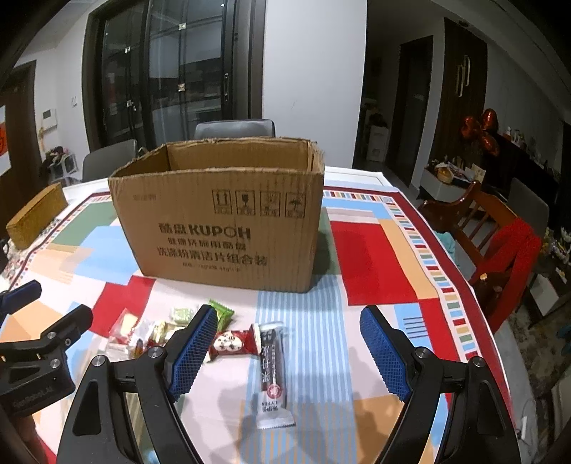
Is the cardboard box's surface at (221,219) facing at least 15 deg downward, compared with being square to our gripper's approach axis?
Yes
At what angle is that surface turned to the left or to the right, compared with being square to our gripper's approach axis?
Left by 4 deg
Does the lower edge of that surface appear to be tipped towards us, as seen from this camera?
No
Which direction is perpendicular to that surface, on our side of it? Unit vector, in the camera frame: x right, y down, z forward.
[-0.07, 0.59, -0.81]
